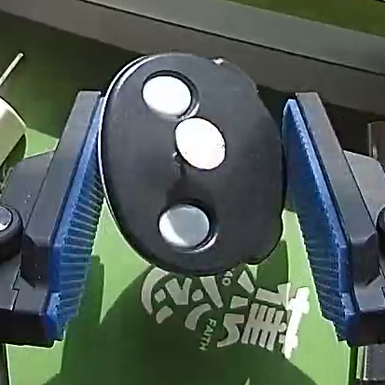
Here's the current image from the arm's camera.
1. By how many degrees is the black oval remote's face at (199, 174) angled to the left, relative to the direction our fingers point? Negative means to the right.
-15
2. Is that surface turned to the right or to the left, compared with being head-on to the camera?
to the right
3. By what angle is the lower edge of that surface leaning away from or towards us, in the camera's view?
5 degrees towards us
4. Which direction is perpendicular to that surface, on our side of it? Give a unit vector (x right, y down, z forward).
(0.20, -0.05, -0.98)
